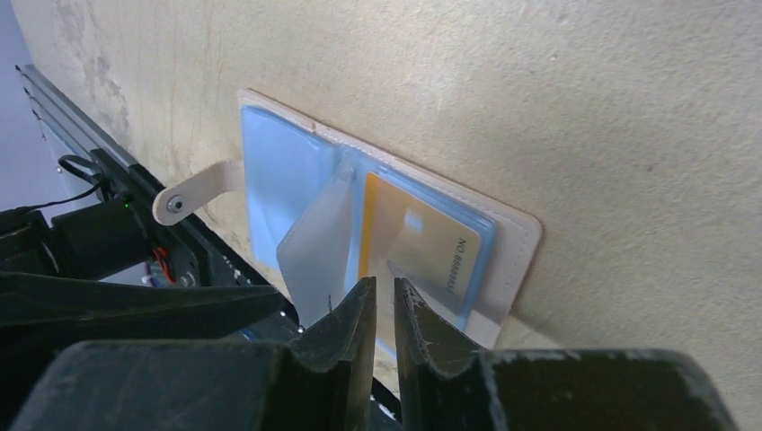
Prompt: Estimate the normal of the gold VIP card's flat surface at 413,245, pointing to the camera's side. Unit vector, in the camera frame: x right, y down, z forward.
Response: [-0.62, 0.39, -0.68]

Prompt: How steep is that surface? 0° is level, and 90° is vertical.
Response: 2°.

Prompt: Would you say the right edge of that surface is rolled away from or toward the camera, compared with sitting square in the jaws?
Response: Toward.

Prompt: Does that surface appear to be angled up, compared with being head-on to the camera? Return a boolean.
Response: False

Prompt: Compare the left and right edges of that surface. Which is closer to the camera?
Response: Right.

